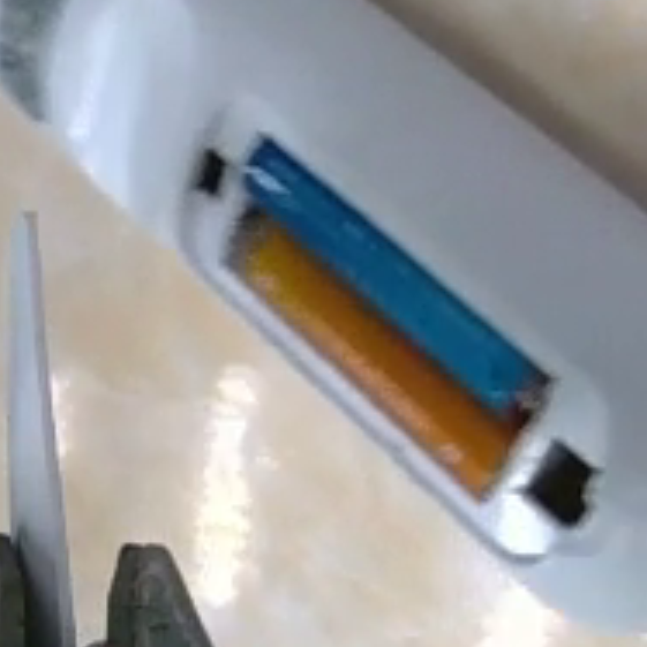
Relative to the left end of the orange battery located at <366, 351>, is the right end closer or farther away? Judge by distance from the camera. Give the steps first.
Ends: right <503, 474>; left <232, 231>
Axis, left to right (right, down, forward): x=0.68, y=0.62, z=-0.40
Result: closer
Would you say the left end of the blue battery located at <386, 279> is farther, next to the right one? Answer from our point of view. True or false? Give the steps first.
Ends: left <246, 157>; right <529, 404>
Axis, right to left (right, down, forward): x=-0.68, y=-0.63, z=0.38
Result: true
